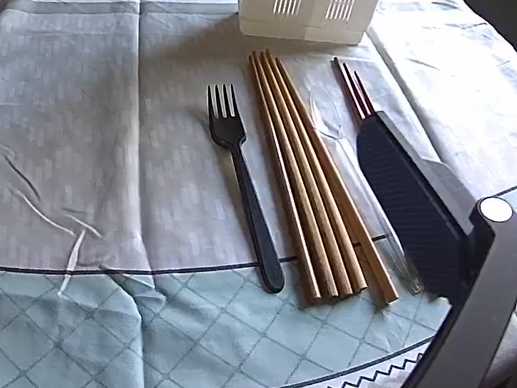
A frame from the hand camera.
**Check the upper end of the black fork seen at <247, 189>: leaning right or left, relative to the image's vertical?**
Left

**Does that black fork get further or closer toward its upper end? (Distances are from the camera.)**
Further

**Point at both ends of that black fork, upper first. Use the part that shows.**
<215, 85> and <277, 292>

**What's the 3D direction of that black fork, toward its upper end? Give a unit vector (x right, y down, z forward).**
(-0.27, -0.84, 0.48)

